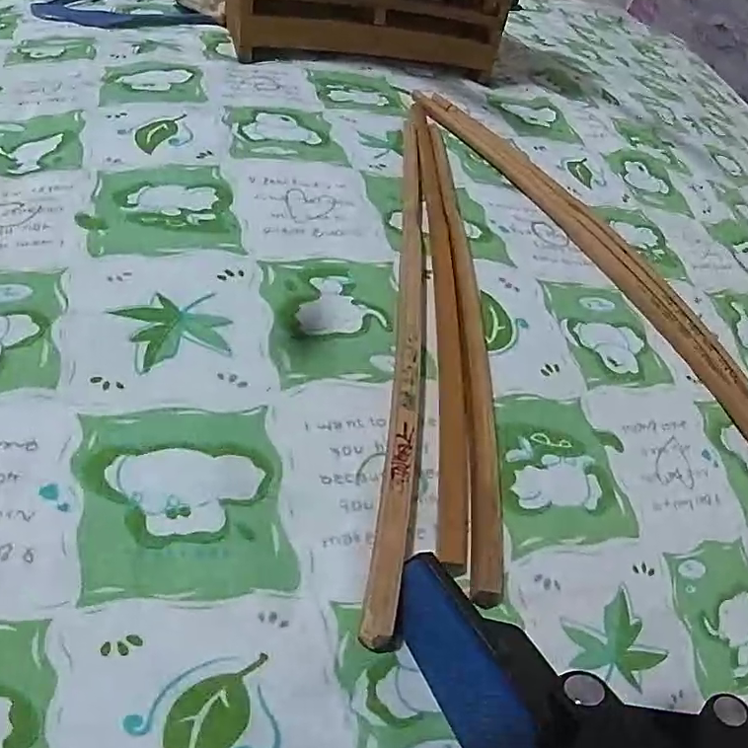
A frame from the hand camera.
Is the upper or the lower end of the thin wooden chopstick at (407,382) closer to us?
Lower.
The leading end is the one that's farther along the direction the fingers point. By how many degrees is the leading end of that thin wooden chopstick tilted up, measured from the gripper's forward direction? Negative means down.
38
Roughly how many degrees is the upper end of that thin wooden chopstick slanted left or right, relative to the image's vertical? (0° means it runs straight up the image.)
4° right.
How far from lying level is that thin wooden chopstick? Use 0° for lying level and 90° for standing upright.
0°.
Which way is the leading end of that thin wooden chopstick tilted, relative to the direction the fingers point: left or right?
Right.
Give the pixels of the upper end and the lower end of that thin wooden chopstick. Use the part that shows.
(407,111) and (373,651)
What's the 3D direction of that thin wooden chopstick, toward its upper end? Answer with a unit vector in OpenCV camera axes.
[0.09, -0.74, 0.66]
